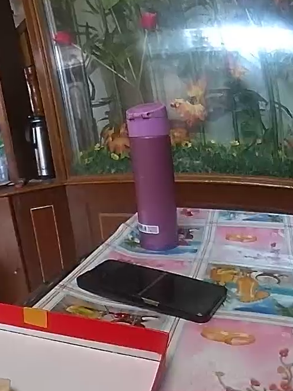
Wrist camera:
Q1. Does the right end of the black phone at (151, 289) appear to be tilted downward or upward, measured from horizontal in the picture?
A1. downward

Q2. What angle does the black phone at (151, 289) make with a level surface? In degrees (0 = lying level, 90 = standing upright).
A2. 1 deg

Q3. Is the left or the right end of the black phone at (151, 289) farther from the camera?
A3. the left end

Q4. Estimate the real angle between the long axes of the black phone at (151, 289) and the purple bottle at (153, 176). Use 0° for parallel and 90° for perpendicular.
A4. 89 deg

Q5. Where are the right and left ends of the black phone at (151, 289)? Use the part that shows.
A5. (223, 310) and (78, 270)

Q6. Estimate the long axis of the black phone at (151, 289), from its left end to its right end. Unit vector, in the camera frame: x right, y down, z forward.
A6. [0.88, 0.08, -0.47]

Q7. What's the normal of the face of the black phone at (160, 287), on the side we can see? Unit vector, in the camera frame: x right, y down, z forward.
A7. [-0.03, -0.97, -0.23]

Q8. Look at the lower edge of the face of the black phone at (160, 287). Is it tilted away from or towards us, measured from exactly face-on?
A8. towards us

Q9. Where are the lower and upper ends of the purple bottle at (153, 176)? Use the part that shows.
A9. (156, 250) and (146, 103)

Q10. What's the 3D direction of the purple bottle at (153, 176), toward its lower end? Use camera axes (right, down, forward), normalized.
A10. [0.04, 0.98, 0.19]

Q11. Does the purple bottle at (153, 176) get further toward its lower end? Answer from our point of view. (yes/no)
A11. yes

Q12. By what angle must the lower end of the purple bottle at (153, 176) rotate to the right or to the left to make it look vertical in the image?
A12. turn it 4 deg to the left

